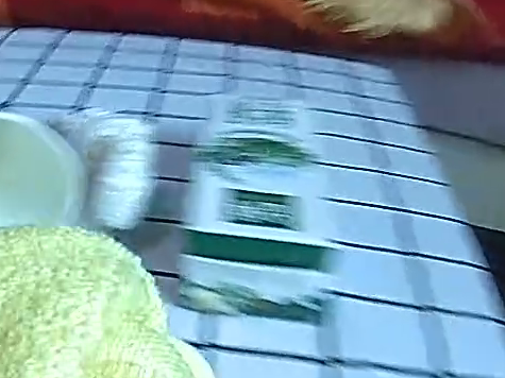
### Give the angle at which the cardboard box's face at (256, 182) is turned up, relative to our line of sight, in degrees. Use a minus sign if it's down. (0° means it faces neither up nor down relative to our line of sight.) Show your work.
Normal (right, down, forward): x=0.10, y=-0.85, z=-0.52
Result: 59

